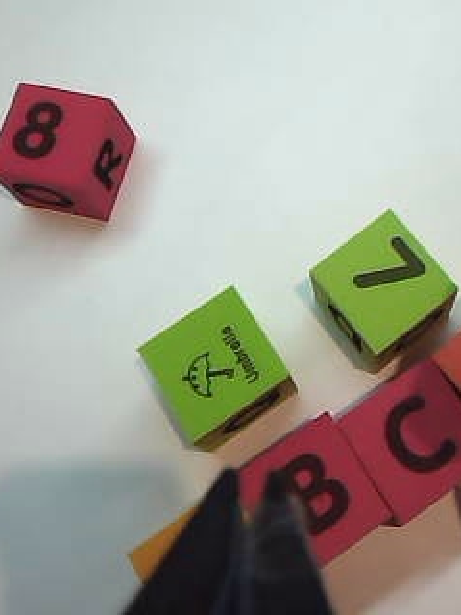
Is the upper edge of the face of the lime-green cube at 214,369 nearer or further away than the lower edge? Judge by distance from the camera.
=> further away
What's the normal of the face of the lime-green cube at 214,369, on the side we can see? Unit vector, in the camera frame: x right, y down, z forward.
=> x=-0.15, y=-0.21, z=-0.97
